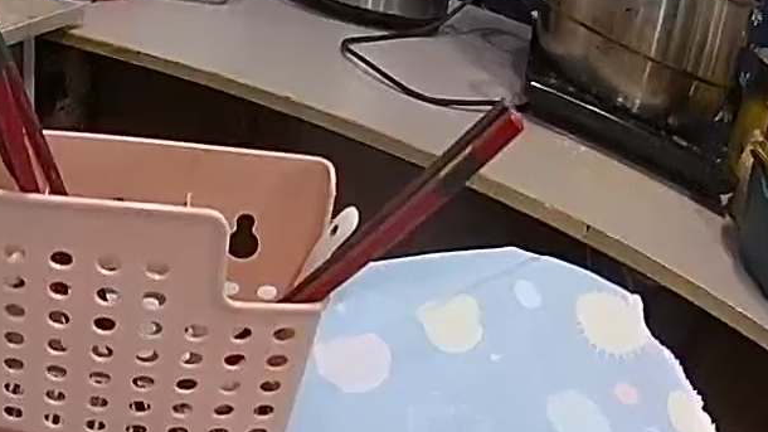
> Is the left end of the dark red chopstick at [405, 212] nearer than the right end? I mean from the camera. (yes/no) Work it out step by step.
Ends: left [289, 310]; right [516, 109]
Axis, right to left (right, down, forward): (-0.68, 0.57, 0.46)
Result: No.
